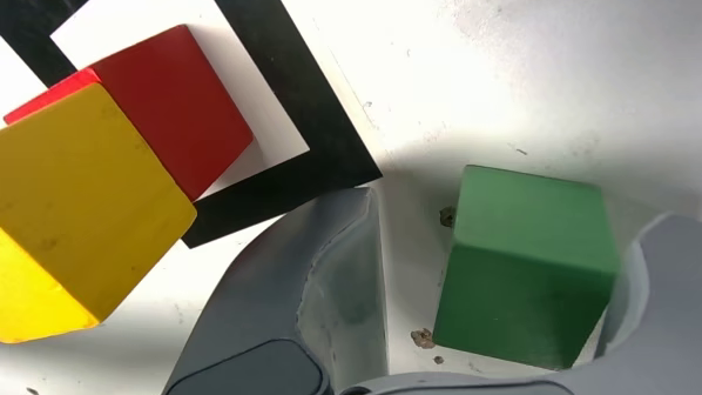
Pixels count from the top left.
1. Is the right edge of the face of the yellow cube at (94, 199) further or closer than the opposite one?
Further.
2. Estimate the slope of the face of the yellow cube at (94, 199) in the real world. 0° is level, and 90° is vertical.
90°.
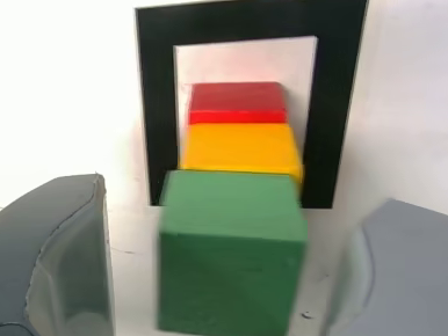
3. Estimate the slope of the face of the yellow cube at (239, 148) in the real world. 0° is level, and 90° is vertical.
90°.
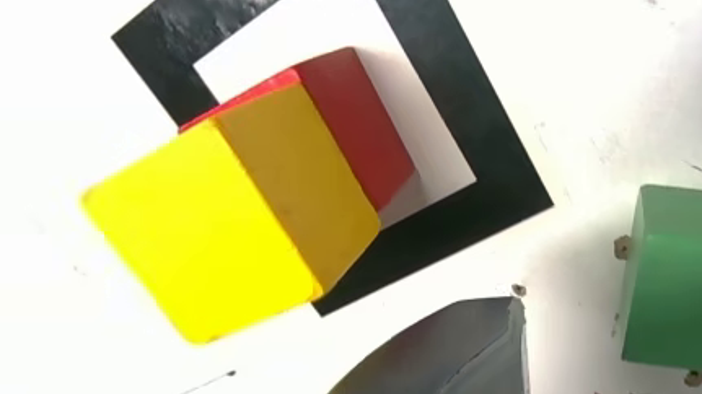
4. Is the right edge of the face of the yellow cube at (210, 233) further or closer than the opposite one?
Closer.
